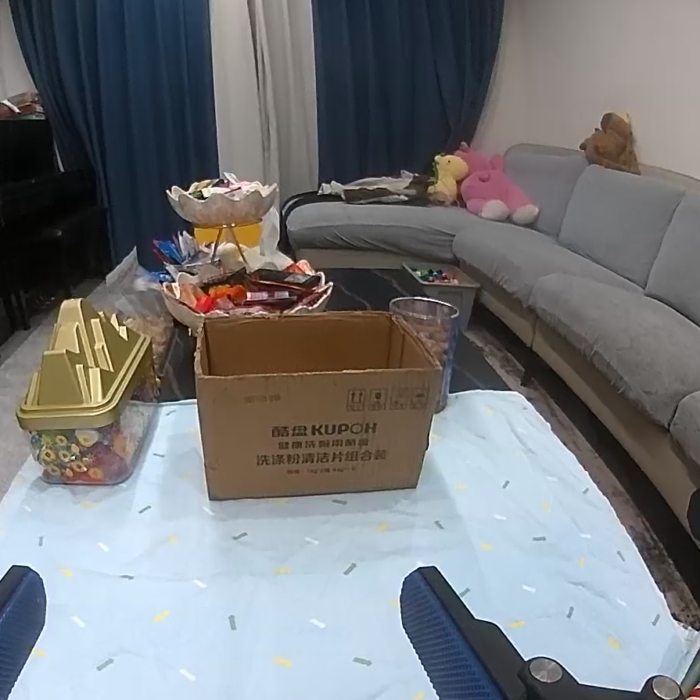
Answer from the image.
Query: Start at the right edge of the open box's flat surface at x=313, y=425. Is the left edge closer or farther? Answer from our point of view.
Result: Closer.
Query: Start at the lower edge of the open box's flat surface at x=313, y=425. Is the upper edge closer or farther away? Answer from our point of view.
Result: Closer.
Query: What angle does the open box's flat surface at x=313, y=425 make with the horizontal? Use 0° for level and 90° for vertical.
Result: 88 degrees.
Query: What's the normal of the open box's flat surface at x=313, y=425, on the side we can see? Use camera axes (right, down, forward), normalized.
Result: [0.21, 0.44, -0.87]
